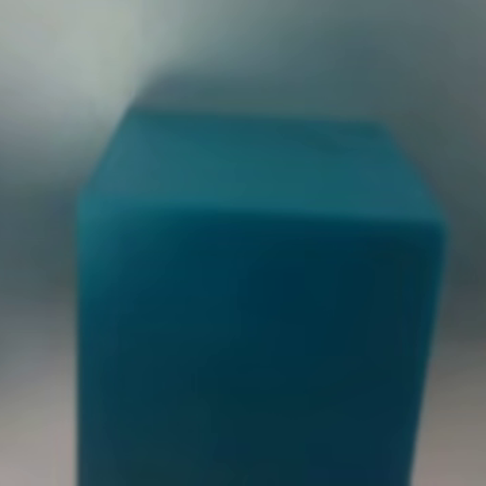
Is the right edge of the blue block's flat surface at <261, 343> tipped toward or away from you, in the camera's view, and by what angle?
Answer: 3 deg away
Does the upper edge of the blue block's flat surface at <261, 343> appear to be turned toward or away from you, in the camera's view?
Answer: toward
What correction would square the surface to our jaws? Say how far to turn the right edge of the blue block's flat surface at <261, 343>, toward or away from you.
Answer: turn it 2 deg away from me
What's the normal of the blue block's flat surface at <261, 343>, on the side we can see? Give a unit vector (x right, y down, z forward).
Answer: x=0.02, y=0.35, z=-0.94
